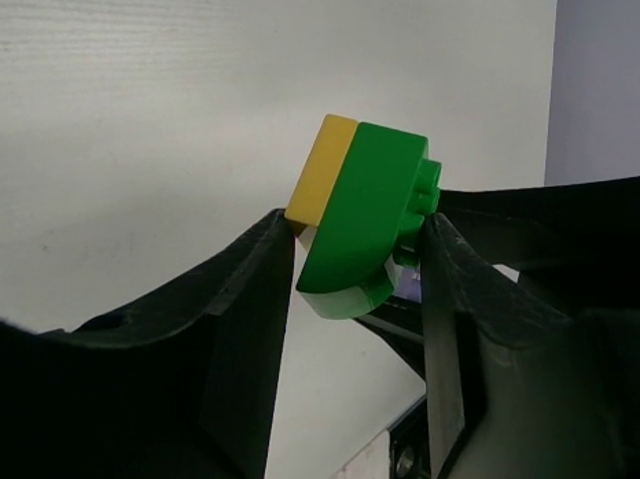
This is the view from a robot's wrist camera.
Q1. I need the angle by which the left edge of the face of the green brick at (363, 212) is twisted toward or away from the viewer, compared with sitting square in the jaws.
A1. 4° away

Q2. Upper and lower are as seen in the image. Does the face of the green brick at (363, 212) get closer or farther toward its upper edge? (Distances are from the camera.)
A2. farther

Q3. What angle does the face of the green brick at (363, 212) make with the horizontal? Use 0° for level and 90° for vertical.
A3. 64°

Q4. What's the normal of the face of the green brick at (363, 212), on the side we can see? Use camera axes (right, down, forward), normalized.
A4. x=-0.17, y=-0.28, z=-0.95

